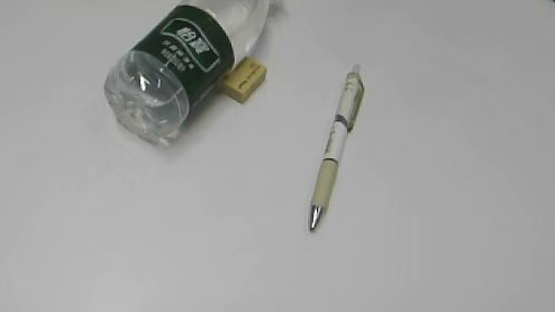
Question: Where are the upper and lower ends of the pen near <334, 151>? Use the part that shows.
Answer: <360, 65> and <310, 231>

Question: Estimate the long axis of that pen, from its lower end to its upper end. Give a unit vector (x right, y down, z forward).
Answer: x=0.26, y=-0.76, z=0.60

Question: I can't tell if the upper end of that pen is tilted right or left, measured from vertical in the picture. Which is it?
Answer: right

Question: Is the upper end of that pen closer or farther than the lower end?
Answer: farther

